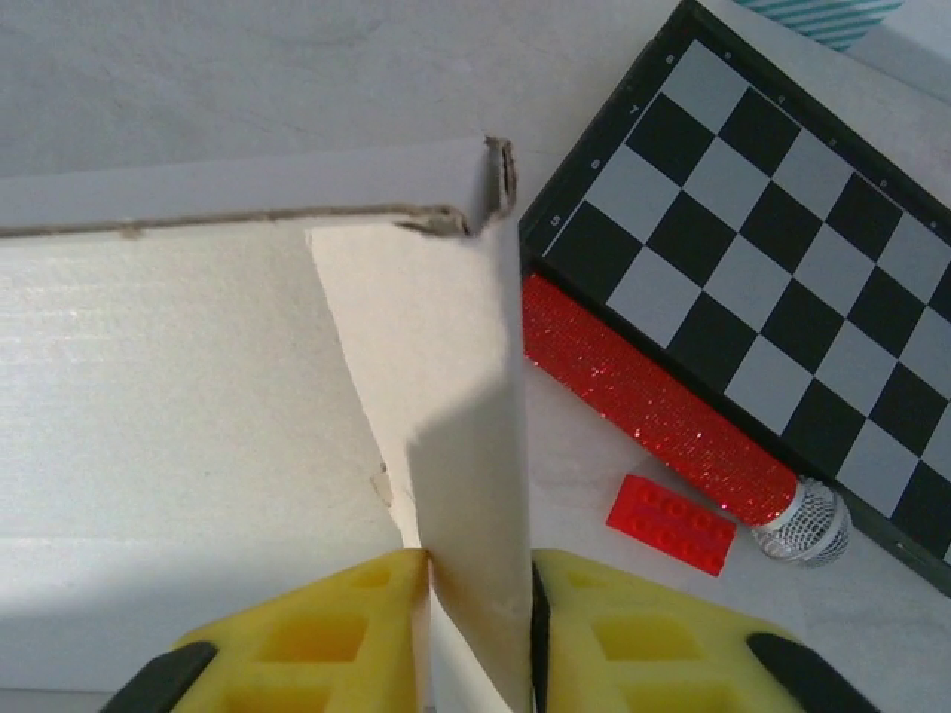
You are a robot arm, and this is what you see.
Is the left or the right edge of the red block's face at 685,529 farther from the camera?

right

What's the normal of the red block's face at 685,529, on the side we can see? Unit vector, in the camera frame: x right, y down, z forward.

(0.11, -0.10, -0.99)

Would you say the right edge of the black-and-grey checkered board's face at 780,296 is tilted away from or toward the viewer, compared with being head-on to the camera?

away

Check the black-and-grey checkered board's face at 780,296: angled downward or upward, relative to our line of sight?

up

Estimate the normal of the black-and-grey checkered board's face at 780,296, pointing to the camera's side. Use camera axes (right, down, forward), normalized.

(0.19, -0.11, -0.97)

